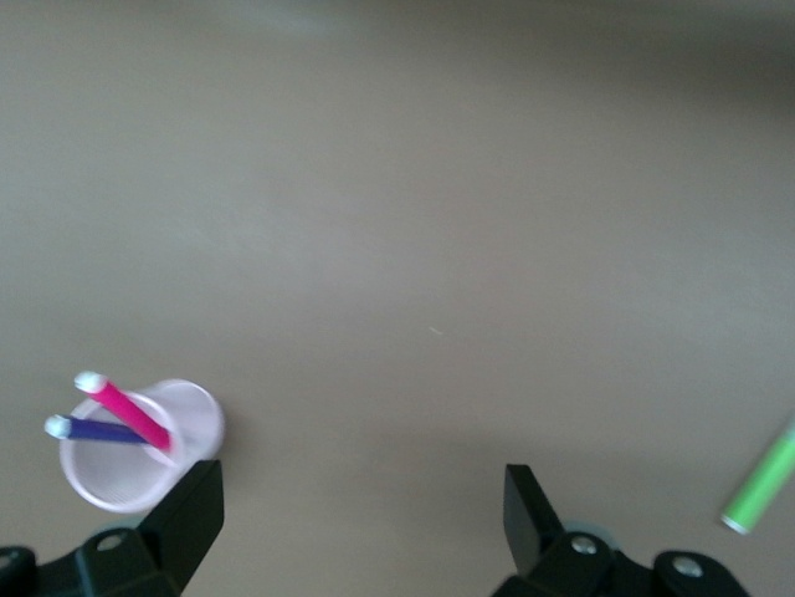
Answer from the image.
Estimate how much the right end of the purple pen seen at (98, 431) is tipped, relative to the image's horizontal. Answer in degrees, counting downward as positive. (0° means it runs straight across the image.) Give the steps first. Ends: right (147, 437); left (44, 425)
Result: 7
